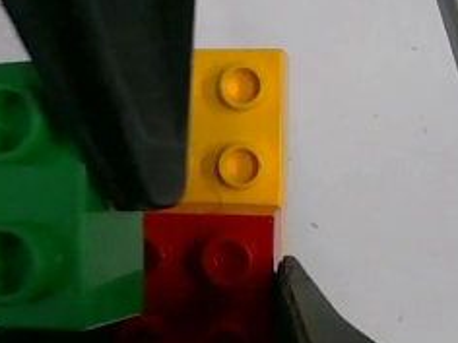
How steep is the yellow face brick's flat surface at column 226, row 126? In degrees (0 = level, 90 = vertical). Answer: 33°
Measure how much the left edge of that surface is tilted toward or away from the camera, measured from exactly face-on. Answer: away from the camera by 5°
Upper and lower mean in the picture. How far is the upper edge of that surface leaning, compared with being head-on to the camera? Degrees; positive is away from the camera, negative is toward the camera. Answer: 4
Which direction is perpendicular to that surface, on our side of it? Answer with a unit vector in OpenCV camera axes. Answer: [-0.09, -0.01, -1.00]
